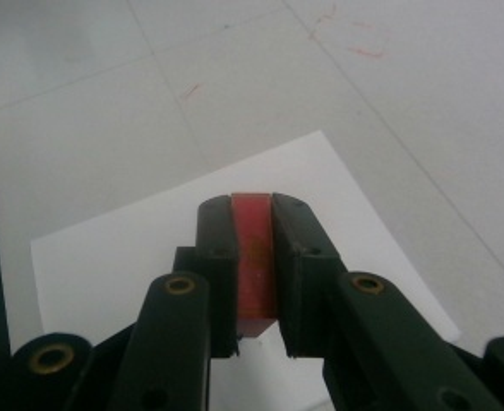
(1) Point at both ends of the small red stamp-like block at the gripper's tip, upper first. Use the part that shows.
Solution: (x=252, y=193) and (x=258, y=336)
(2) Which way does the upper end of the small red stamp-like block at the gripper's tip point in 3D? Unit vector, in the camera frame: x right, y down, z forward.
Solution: x=-0.04, y=-0.85, z=0.52
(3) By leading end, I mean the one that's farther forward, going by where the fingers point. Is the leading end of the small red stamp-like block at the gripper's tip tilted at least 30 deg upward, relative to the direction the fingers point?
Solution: Yes
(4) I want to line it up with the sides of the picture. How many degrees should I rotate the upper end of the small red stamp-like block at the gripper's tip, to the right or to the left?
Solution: Turn it to the right by 3 deg
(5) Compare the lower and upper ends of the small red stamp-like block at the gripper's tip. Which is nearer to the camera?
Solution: The lower end
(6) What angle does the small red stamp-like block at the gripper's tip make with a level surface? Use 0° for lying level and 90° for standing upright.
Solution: 3 deg
